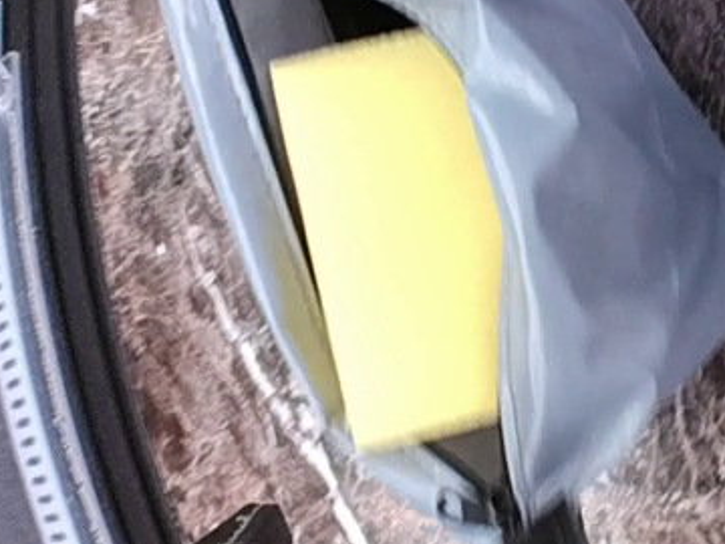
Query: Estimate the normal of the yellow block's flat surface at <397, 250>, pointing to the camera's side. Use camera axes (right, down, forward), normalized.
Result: x=-0.24, y=-0.04, z=-0.97
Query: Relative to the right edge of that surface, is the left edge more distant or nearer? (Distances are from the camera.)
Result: more distant
